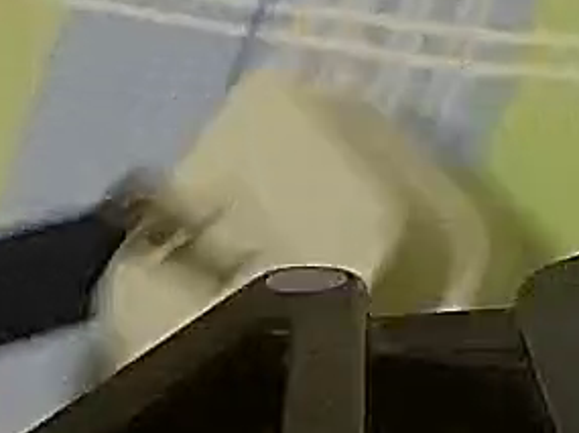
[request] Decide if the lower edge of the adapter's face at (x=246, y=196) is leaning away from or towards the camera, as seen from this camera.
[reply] towards
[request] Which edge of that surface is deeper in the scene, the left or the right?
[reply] left
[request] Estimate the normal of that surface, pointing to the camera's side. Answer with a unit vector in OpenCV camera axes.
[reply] x=-0.66, y=-0.35, z=-0.66
